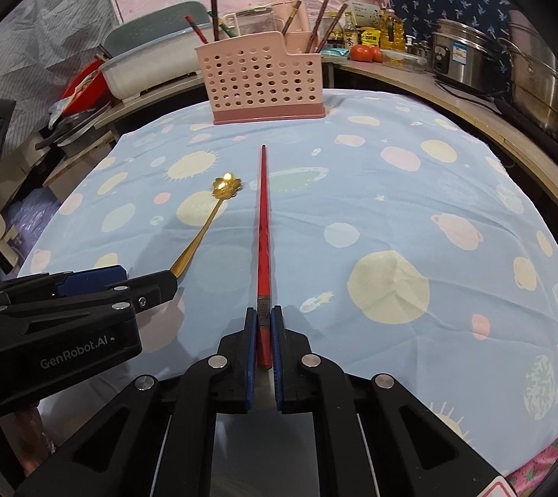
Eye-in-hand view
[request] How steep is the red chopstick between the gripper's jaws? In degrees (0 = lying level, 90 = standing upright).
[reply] 2 degrees
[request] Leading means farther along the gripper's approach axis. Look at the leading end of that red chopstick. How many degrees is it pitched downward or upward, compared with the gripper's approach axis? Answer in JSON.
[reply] {"direction": "up", "degrees": 35}
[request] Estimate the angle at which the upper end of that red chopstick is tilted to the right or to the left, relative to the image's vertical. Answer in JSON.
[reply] {"direction": "none", "degrees": 0}
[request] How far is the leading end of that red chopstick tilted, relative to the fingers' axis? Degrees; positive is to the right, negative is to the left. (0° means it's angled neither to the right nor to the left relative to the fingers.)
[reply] 0
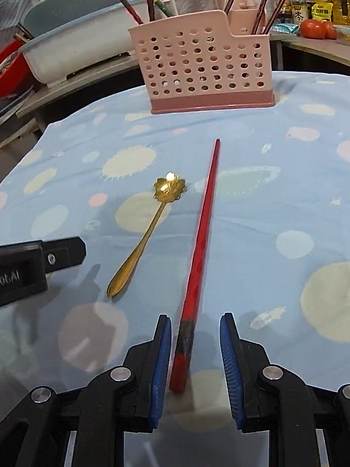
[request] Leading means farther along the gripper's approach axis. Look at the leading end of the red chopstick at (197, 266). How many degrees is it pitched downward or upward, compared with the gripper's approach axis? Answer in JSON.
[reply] {"direction": "up", "degrees": 38}
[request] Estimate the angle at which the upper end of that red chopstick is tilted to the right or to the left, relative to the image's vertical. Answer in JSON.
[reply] {"direction": "right", "degrees": 9}
